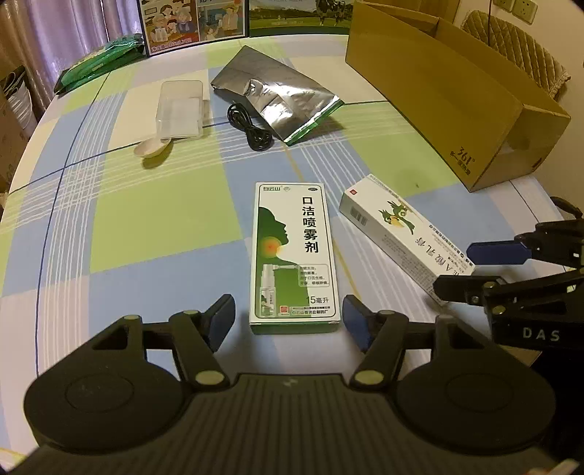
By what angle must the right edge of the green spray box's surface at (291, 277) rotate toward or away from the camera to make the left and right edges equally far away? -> turn it 2 degrees toward the camera
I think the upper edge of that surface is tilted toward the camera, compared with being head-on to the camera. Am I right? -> no
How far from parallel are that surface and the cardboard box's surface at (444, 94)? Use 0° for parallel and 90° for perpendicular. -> 90 degrees
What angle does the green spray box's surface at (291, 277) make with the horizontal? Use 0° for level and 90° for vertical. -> 2 degrees
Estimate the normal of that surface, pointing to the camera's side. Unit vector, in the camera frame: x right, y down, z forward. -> [0.03, -0.48, -0.88]
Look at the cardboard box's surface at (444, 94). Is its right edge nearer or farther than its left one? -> nearer
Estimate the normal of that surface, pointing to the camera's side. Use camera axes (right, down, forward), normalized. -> [-0.94, 0.28, -0.18]
